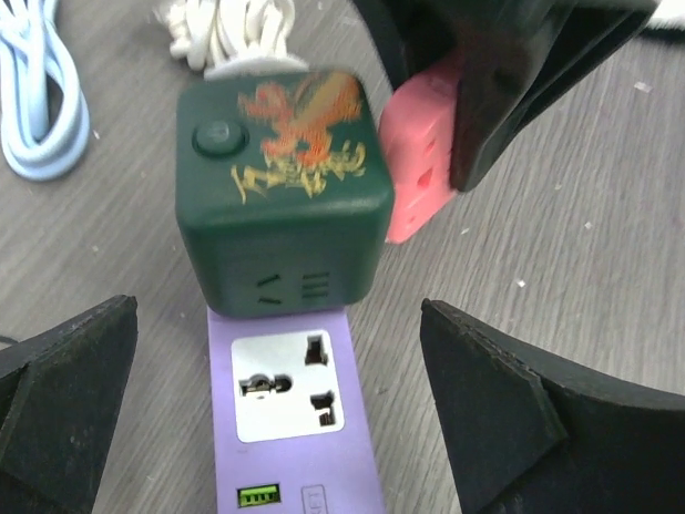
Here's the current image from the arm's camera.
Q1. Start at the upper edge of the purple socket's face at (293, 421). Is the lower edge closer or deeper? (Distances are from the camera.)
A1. Closer.

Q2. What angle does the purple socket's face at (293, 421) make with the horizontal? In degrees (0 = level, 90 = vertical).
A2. 1°.

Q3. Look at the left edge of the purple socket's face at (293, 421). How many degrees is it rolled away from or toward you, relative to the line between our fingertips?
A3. 0°.

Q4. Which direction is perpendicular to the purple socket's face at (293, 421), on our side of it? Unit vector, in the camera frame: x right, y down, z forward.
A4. [0.09, -0.47, -0.88]

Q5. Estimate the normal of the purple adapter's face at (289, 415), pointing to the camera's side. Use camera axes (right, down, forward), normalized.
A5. [0.09, -0.47, -0.88]

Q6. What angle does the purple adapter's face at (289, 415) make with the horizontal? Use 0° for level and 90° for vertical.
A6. 1°.

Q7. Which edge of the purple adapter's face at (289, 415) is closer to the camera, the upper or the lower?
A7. The lower edge.

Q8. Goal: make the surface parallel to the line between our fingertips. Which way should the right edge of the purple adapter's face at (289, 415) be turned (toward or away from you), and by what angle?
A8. 0°.

